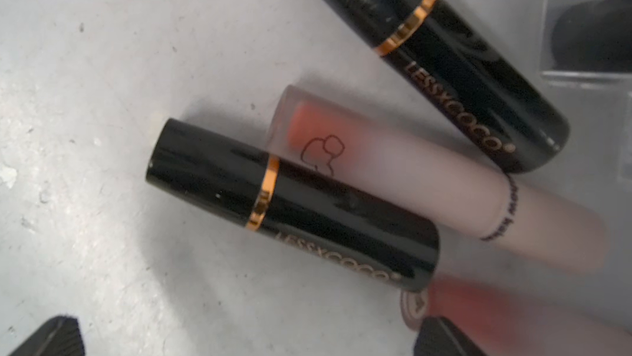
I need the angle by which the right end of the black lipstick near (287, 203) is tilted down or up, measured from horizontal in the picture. 23 degrees down
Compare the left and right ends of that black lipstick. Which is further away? The right end
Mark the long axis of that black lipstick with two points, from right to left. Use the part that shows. (435, 266) and (154, 147)
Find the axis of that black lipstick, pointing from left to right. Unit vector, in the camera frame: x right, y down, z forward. (0.91, 0.35, 0.24)
